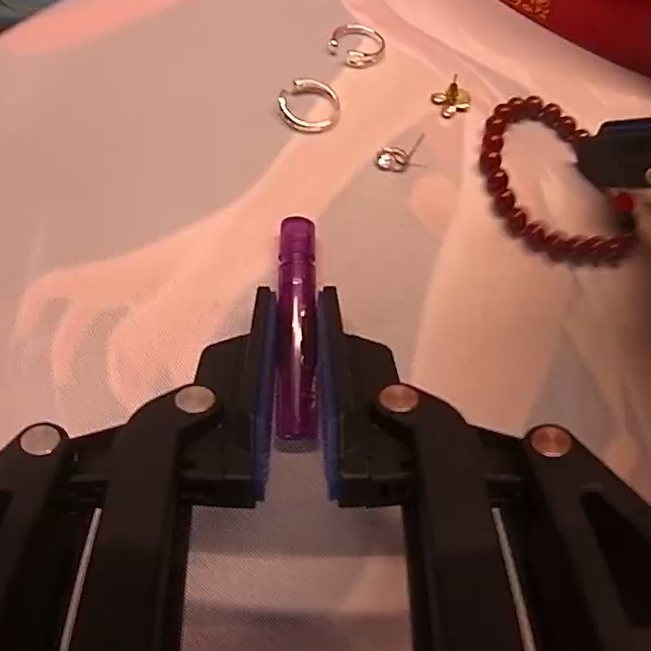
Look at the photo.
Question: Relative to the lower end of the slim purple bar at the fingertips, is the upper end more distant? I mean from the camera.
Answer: yes

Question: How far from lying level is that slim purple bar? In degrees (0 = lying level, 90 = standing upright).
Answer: 2 degrees

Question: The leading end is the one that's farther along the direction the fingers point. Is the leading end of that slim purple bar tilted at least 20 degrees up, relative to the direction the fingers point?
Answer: yes

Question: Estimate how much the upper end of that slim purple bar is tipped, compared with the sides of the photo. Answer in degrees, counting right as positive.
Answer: 1

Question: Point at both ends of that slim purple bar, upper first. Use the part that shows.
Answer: column 298, row 217 and column 295, row 441

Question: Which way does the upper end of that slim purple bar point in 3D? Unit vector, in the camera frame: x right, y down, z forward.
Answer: (-0.02, -0.95, 0.32)

